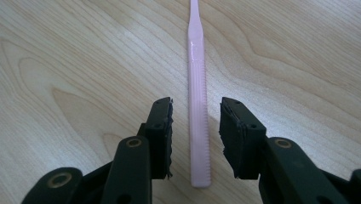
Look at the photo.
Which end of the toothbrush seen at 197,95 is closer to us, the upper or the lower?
lower
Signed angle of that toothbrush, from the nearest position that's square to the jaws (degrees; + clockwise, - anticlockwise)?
-2
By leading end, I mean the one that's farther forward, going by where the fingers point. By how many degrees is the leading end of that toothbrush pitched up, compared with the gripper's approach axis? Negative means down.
62
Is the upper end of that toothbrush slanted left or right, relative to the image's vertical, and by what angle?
left by 2°
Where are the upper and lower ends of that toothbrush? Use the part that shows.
193,0 and 201,187
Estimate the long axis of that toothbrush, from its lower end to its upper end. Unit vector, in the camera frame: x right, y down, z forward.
[-0.02, -0.98, 0.17]
